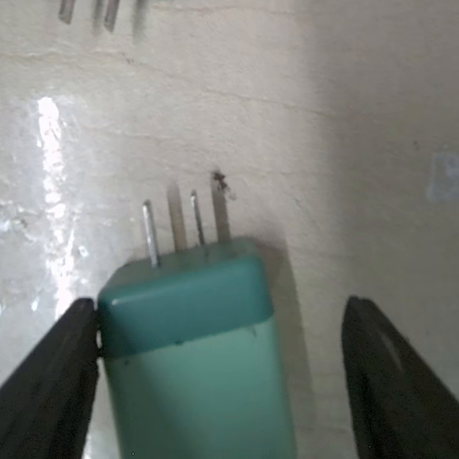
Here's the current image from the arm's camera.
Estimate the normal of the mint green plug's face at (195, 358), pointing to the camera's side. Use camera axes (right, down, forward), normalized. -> x=0.09, y=0.17, z=-0.98
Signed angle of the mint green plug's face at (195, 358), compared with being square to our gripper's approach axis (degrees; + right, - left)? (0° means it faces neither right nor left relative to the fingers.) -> 5
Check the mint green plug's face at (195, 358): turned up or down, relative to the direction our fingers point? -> up
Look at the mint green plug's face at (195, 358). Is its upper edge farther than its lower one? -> no
